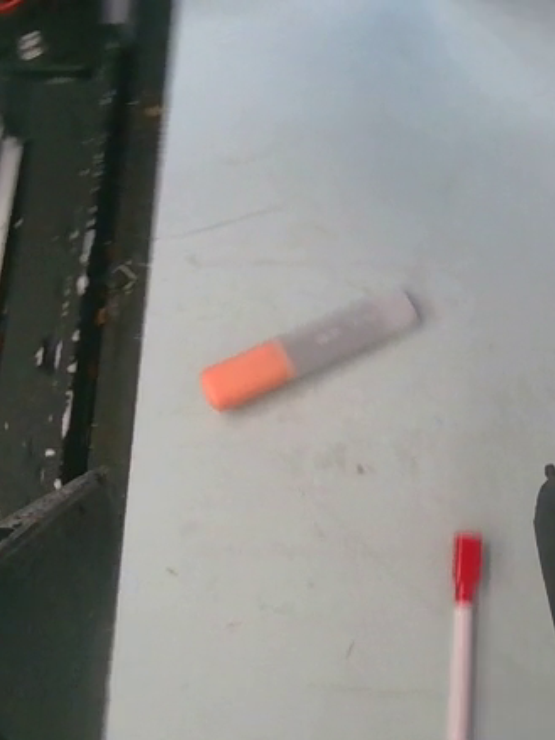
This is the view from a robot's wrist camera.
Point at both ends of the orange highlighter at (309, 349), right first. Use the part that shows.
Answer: (414, 304) and (204, 394)
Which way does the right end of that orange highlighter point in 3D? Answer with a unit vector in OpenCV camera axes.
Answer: (0.90, -0.39, 0.18)
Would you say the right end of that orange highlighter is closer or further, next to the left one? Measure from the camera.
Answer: Further
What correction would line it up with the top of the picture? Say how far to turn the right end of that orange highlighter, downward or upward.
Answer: Turn it 23 degrees downward
